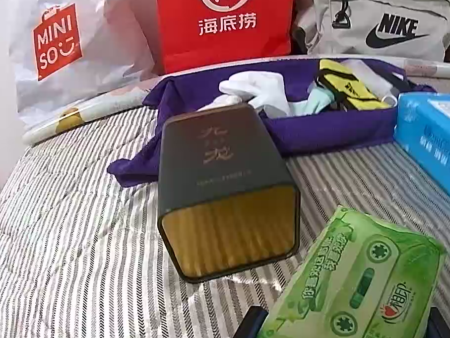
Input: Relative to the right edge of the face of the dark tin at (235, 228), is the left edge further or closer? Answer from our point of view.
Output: Closer.
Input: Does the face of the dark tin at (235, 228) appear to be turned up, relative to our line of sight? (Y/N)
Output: N
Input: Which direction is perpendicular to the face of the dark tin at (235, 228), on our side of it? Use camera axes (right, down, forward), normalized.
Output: x=0.15, y=0.54, z=-0.83
